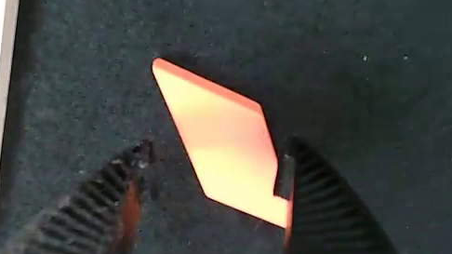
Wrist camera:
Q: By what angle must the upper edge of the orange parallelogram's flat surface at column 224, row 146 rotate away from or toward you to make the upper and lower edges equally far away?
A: turn it 38° away from me
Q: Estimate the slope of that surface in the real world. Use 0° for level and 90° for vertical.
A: 3°
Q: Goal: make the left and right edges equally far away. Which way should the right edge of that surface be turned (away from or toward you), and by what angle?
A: turn it 2° toward me
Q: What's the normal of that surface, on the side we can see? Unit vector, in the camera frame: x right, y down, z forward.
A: (0.04, 0.57, -0.82)
